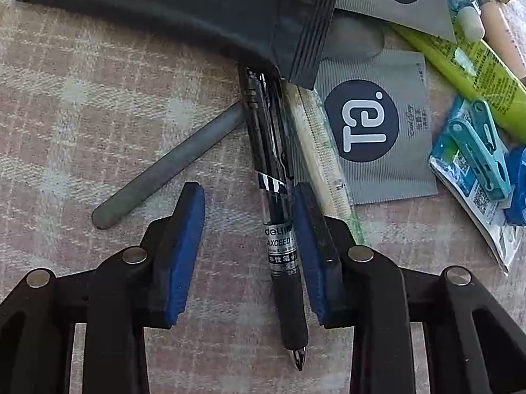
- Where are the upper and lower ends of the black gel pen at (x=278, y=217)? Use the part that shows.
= (x=257, y=62) and (x=297, y=370)
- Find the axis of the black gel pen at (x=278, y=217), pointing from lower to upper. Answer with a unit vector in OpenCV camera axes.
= (-0.13, -0.98, -0.11)
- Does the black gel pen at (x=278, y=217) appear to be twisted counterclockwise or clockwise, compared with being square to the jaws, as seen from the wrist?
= counterclockwise
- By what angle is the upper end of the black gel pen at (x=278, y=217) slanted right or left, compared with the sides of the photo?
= left by 7 deg
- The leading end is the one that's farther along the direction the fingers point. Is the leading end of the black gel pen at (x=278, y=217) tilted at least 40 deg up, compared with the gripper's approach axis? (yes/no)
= yes
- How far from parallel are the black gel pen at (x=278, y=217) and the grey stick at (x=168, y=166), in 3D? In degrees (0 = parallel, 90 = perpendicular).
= 59 deg
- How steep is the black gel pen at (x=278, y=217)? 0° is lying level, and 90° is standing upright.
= 2 deg
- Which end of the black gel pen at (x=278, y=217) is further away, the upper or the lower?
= the lower end
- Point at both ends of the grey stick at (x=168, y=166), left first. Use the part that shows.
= (x=93, y=224) and (x=244, y=108)
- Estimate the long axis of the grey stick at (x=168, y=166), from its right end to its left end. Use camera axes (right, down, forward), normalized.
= (-0.75, 0.64, -0.13)
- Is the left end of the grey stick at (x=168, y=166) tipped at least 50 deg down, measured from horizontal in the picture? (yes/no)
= no
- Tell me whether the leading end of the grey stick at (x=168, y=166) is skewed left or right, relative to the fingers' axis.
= right
